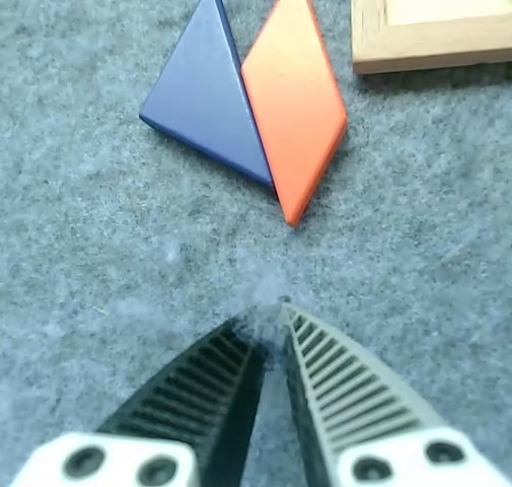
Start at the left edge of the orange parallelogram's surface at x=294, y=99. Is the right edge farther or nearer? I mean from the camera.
nearer
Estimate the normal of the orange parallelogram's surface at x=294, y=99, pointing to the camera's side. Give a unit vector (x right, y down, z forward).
[-0.22, -0.06, -0.97]
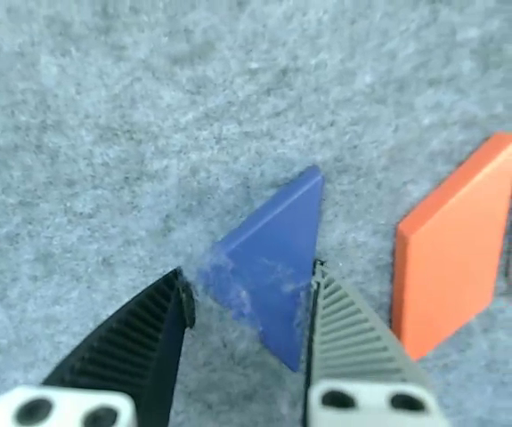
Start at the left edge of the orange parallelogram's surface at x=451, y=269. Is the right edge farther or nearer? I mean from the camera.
farther
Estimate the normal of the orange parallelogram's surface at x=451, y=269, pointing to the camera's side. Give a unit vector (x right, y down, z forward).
[0.09, 0.40, -0.91]
